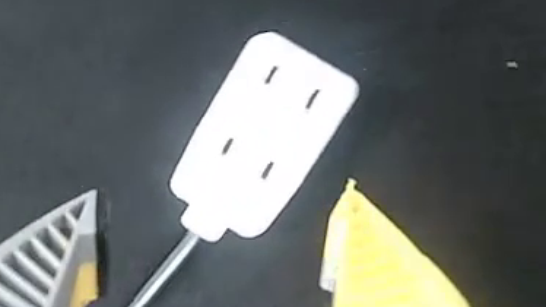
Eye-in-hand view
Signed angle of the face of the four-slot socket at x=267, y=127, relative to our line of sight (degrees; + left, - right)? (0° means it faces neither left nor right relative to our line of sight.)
0
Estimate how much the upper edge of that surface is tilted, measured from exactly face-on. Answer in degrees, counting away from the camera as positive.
-2
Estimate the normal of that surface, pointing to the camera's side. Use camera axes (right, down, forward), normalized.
[0.01, 0.07, -1.00]
